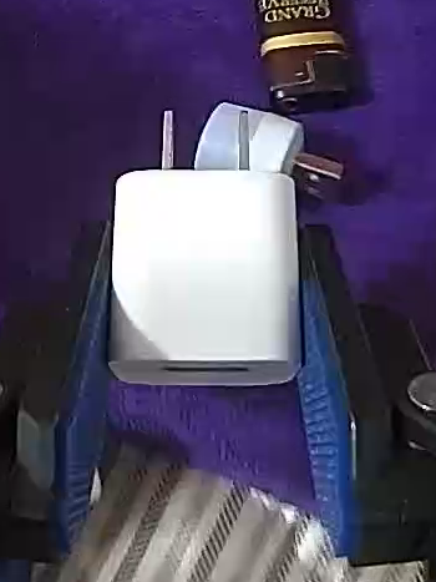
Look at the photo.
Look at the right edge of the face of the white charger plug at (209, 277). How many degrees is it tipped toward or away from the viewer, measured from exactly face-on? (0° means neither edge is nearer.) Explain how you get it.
Normal (right, down, forward): x=-0.03, y=-0.16, z=-0.99
Result: 2° toward.
